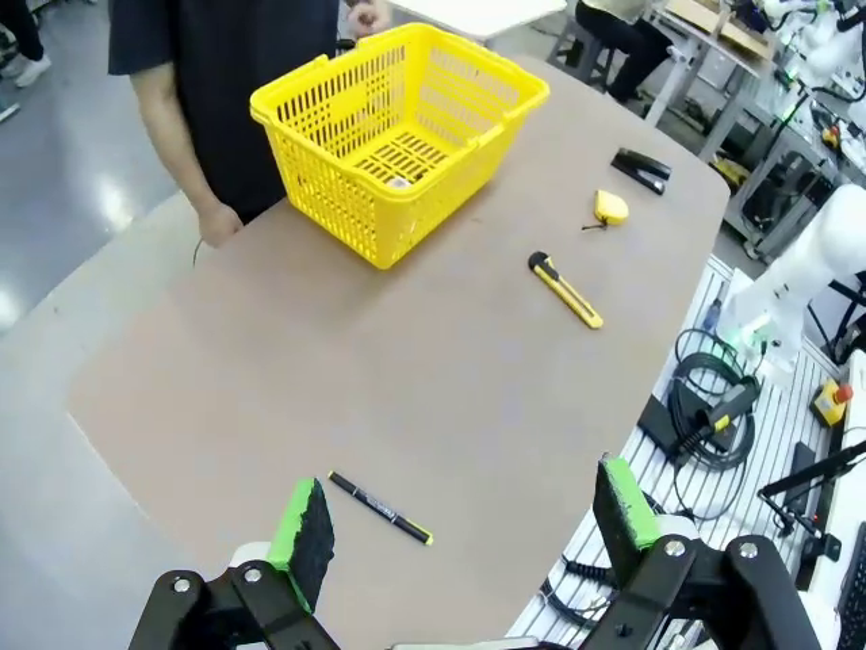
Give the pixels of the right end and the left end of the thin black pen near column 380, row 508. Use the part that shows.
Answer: column 432, row 542 and column 329, row 473
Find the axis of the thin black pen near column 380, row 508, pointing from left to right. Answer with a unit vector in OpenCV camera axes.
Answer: x=0.84, y=0.52, z=-0.15
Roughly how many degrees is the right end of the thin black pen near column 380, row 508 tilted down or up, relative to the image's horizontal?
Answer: 34° down
